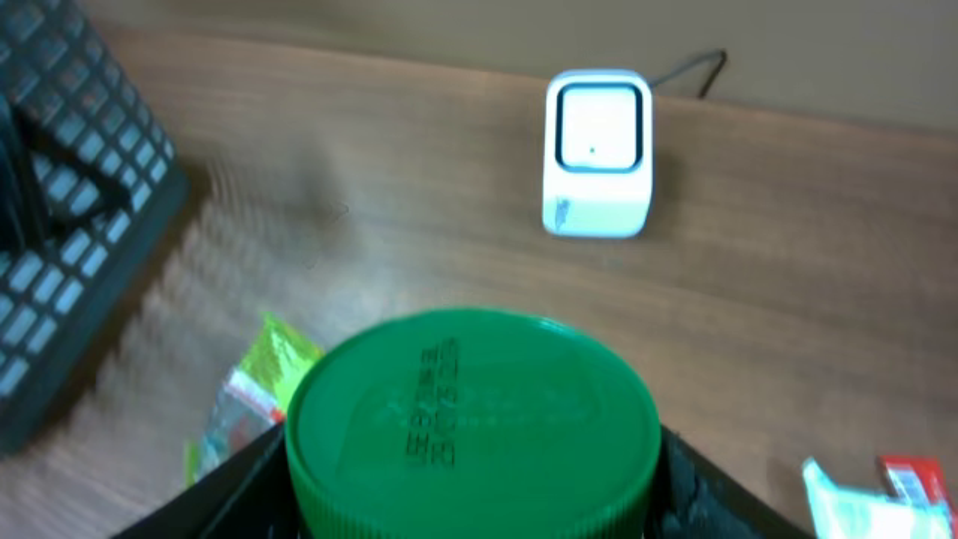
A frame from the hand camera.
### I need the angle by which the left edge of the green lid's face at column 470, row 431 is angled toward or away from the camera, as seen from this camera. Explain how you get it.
Normal (right, down, forward): x=0.03, y=-0.87, z=-0.50
Result: 2° toward the camera

